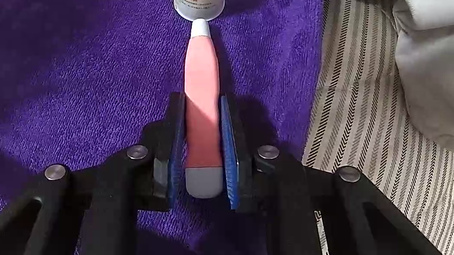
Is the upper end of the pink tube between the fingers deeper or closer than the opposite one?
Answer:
Deeper.
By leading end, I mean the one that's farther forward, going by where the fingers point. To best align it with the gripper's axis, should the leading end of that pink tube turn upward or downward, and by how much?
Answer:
Turn it 45 deg down.
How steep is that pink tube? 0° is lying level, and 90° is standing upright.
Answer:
1 deg.
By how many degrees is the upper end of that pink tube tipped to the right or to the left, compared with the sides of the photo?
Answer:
2 deg left.
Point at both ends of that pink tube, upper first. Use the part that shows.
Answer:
(199, 20) and (205, 198)
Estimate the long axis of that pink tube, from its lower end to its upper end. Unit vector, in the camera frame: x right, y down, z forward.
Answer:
(-0.06, -0.98, 0.17)
